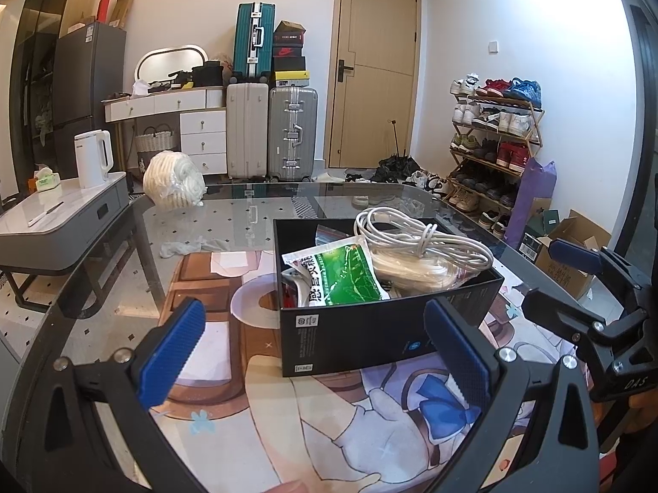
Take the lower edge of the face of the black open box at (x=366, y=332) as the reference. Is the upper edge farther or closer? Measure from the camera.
Closer
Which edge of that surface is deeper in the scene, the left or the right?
Right
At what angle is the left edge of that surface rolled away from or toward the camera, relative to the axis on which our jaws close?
Toward by 10 deg
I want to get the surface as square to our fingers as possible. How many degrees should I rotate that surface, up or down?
Turn it up by 10 deg
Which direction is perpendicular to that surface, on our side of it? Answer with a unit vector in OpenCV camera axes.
(0.22, 0.50, -0.84)
